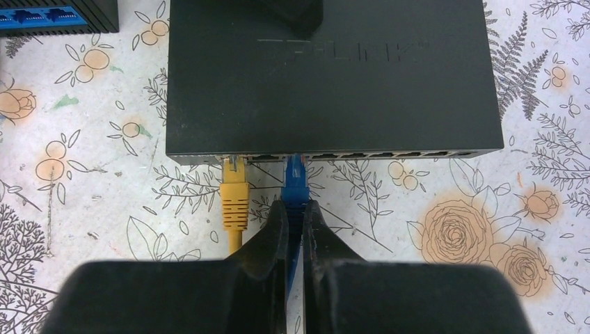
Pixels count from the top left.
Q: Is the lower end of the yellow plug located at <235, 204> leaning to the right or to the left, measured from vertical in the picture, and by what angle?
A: 0 degrees
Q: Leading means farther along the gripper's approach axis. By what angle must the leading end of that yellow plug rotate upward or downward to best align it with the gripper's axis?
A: turn it downward by 38 degrees
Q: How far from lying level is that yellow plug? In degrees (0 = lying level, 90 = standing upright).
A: 7 degrees
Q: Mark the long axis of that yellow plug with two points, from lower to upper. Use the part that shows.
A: <235, 253> and <234, 156>
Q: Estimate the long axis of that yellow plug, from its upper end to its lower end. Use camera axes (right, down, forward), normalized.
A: [0.01, 1.00, -0.05]
